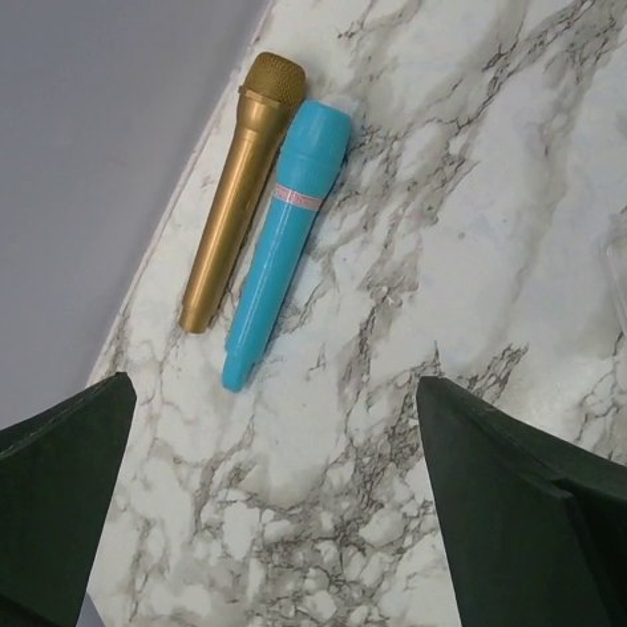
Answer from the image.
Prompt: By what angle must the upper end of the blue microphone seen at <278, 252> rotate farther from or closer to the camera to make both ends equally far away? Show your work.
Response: Ends: upper <329, 106>; lower <230, 390>
Axis, lower to upper (right, down, forward): [0.34, -0.89, -0.31]
Result: turn it farther from the camera by 14 degrees

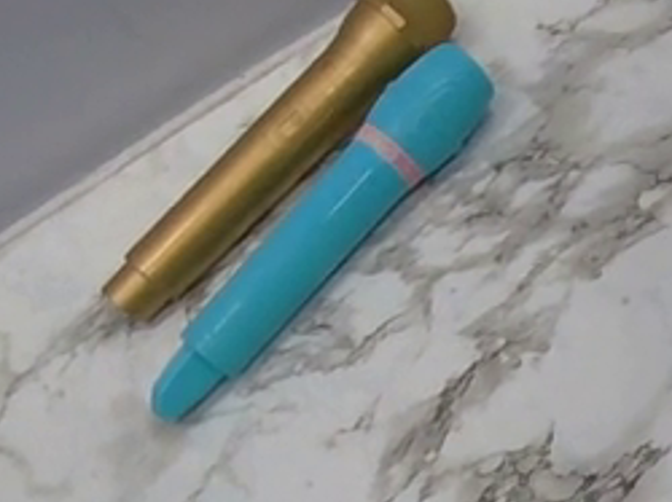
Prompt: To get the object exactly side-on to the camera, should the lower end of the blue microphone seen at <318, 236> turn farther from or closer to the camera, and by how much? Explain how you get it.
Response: Ends: lower <160, 417>; upper <473, 61>
Axis, upper to lower (right, down, forward): [-0.65, 0.76, -0.04]
Result: turn it farther from the camera by 3 degrees

